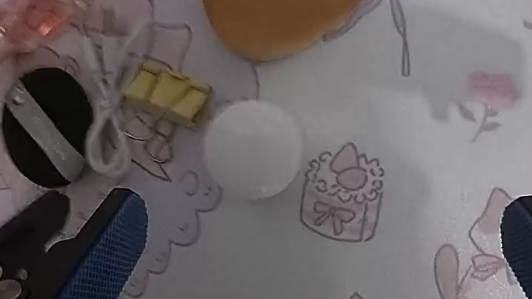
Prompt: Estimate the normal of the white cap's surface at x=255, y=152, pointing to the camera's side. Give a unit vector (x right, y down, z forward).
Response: [-0.12, 0.11, -0.99]

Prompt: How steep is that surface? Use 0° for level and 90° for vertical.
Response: 6°

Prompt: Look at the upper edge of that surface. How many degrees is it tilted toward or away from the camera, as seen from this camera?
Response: 7° toward the camera

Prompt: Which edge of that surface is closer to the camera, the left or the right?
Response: The right edge

